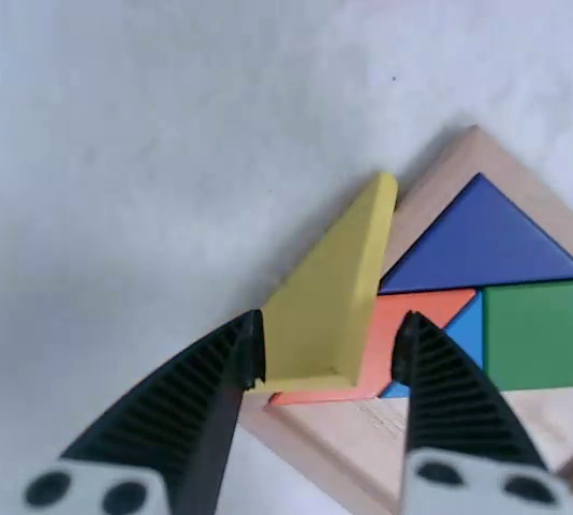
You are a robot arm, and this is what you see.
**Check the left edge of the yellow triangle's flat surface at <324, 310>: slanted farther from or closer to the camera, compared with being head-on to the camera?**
Farther

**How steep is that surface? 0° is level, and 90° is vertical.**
73°

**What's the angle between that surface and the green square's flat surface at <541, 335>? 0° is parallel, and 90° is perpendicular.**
74°

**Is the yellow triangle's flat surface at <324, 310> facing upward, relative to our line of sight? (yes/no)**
Yes

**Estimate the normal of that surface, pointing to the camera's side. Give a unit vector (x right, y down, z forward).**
(-0.73, -0.54, -0.42)

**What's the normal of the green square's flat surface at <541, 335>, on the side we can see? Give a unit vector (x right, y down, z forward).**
(0.02, 0.23, -0.97)

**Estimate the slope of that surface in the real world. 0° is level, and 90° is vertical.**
2°

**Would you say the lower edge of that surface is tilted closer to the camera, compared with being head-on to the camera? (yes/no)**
No

